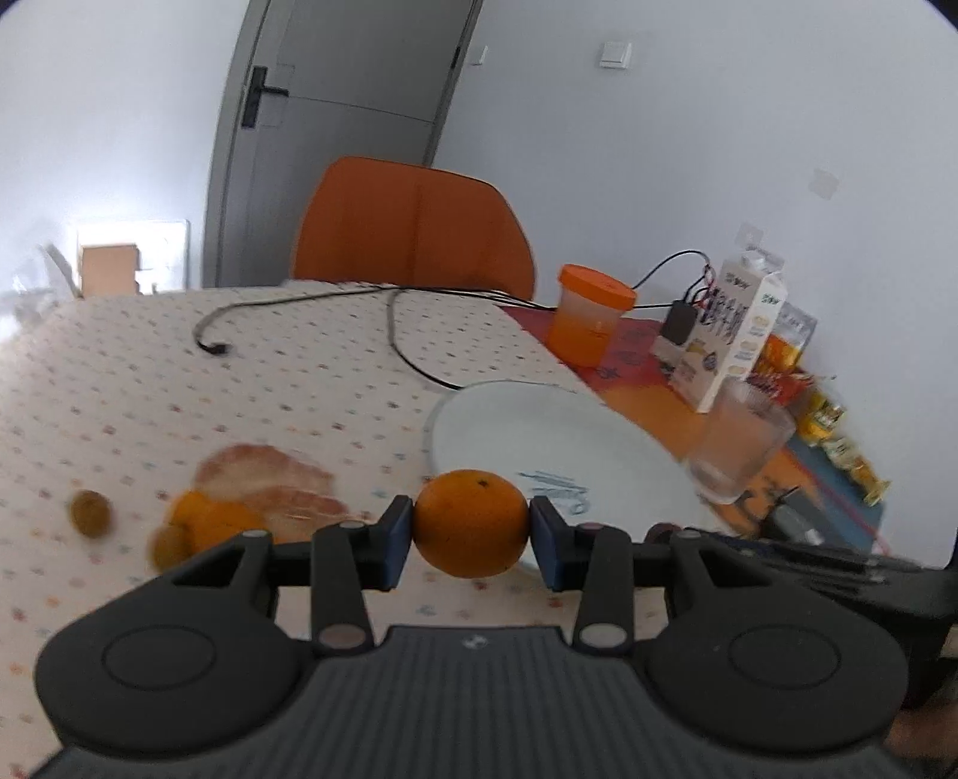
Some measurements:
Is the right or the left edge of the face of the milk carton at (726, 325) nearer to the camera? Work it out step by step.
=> Normal (right, down, forward): (-0.92, -0.07, -0.39)
Result: right
